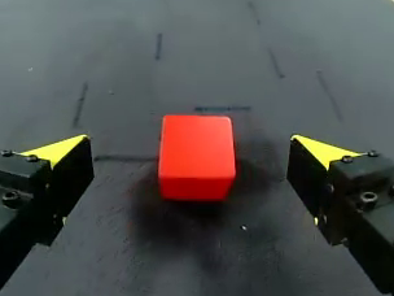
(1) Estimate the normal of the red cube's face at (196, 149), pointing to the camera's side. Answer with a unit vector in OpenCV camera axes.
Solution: [0.06, -0.48, -0.88]
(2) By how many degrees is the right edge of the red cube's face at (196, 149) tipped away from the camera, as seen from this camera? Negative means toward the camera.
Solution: 4
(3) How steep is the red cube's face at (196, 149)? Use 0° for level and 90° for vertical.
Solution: 1°
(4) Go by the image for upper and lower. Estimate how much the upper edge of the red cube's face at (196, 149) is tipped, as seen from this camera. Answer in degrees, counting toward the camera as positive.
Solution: -28
